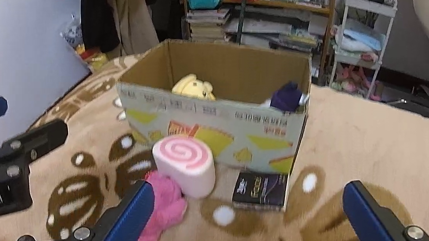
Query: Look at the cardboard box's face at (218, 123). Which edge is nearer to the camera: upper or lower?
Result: the upper edge
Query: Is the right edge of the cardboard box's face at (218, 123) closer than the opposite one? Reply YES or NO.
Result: YES
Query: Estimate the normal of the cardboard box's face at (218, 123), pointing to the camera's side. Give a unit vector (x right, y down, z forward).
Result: x=-0.33, y=0.66, z=-0.68
